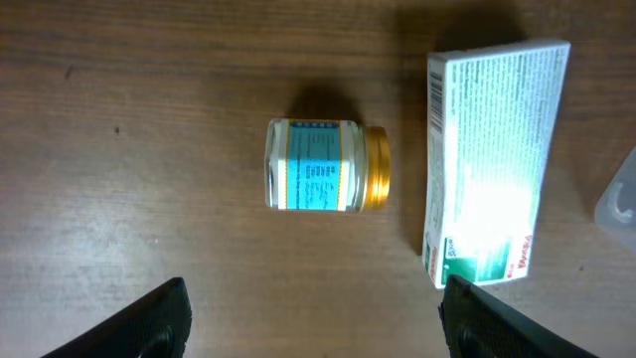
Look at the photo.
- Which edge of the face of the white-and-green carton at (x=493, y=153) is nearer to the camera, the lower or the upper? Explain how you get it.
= Normal (right, down, forward): x=0.04, y=0.40, z=-0.92
Result: Upper
